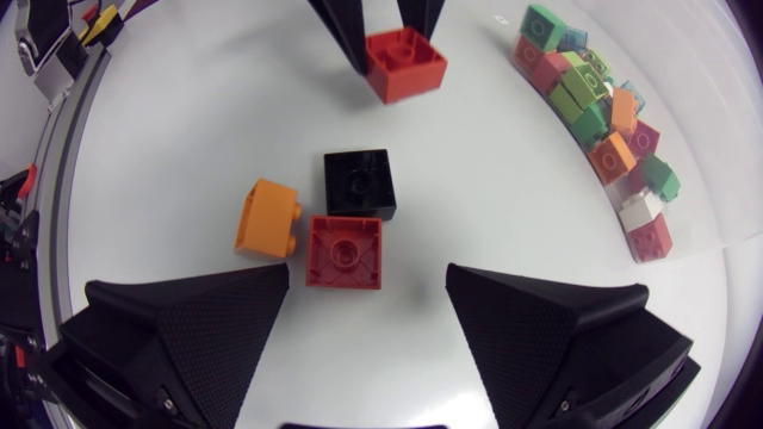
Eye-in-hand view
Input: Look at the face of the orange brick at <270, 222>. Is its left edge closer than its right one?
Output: yes
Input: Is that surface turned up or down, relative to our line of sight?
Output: up
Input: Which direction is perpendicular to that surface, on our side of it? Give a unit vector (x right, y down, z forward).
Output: [0.58, -0.24, -0.78]
